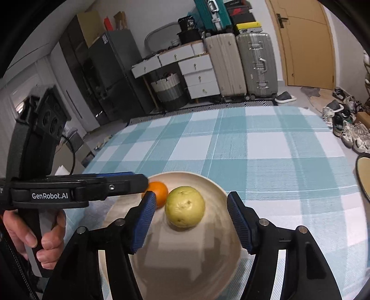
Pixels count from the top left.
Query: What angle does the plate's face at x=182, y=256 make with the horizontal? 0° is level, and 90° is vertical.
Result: 2°
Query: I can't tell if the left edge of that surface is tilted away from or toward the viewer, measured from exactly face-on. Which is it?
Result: away
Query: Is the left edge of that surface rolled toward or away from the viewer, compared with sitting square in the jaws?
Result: away
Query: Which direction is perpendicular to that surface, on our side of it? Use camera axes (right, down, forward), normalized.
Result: [-0.35, -0.72, -0.60]
